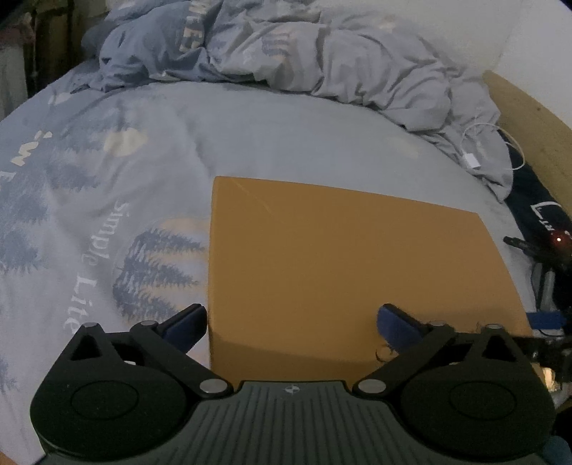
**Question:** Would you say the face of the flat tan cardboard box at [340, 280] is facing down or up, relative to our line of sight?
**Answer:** Up.

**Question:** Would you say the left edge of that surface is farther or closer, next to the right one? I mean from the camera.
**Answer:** Closer.

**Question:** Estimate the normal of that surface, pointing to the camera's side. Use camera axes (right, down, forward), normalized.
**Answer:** x=0.23, y=-0.59, z=-0.77

